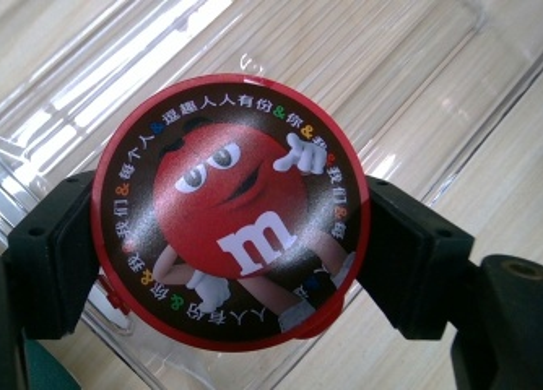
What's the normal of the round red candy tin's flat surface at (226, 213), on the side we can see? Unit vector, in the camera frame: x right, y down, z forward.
x=0.22, y=-0.09, z=-0.97
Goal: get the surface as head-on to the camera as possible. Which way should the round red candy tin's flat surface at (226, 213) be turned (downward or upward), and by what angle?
turn it 2 deg down
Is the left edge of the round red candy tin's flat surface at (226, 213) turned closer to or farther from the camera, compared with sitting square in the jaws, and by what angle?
1 deg closer
